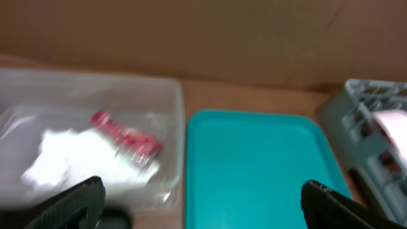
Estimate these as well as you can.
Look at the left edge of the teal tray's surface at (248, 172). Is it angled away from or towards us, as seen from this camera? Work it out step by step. Normal (right, down, forward): [0.15, -0.60, -0.78]
Result: Towards
